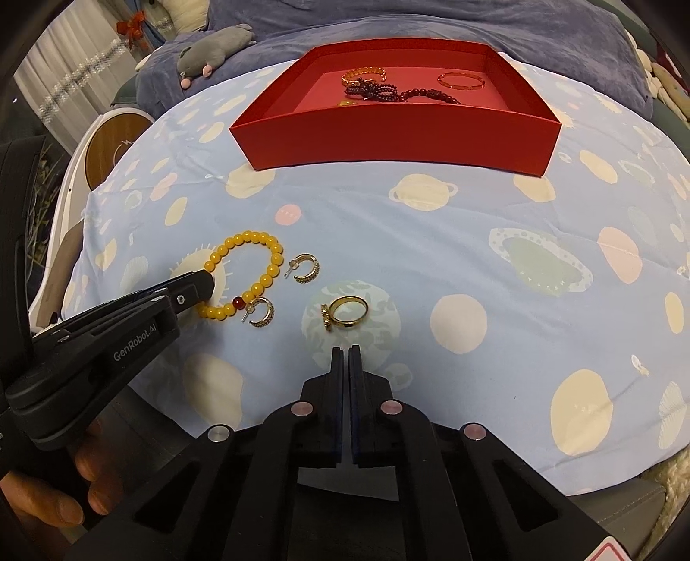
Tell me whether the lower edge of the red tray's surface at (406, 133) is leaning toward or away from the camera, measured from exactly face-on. Away from the camera.
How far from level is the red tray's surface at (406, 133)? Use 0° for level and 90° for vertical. 89 degrees.
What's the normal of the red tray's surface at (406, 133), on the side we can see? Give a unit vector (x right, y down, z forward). [-0.18, 0.90, -0.39]
